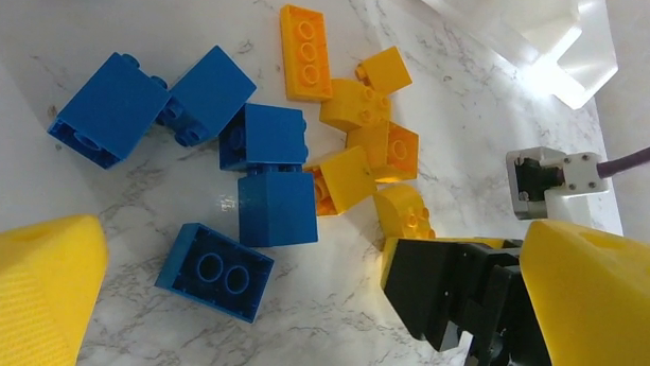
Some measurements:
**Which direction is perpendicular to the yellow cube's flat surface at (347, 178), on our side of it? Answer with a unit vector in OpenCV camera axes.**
x=0.64, y=-0.12, z=-0.76

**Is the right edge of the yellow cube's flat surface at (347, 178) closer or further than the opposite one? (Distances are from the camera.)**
Further

